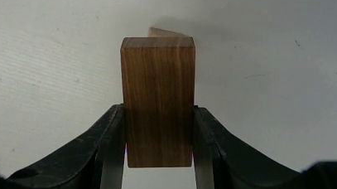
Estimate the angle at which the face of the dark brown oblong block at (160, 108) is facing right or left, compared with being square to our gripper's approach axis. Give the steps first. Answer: Normal (right, down, forward): x=0.04, y=0.42, z=-0.90
Fingers: x=-0.01, y=-0.81, z=0.59
Result: Right by 2 degrees.
